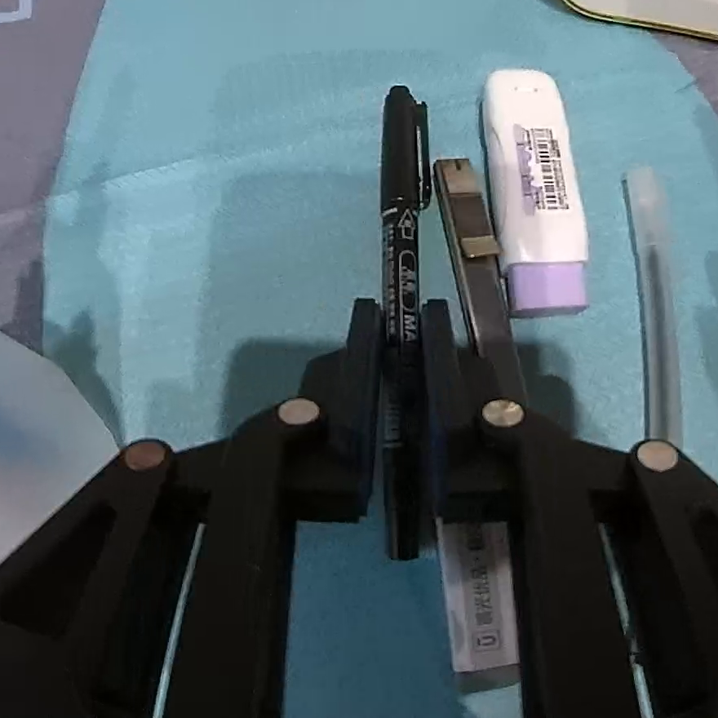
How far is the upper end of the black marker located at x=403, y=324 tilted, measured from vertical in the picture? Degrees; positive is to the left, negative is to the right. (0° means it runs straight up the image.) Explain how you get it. Ends: upper x=403, y=85; lower x=403, y=559
Result: 0
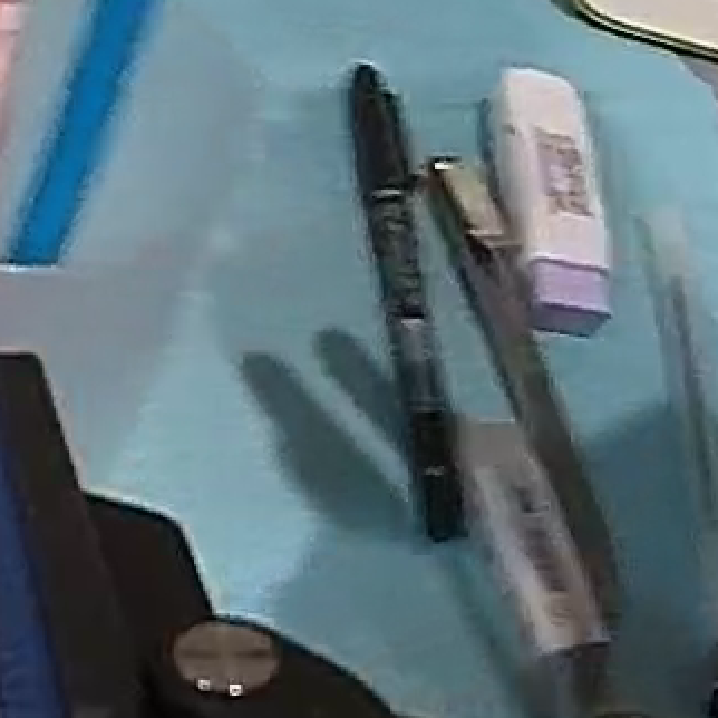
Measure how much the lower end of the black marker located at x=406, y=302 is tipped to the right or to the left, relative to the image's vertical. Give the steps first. Ends: lower x=440, y=541; upper x=360, y=65
Result: 10 degrees right
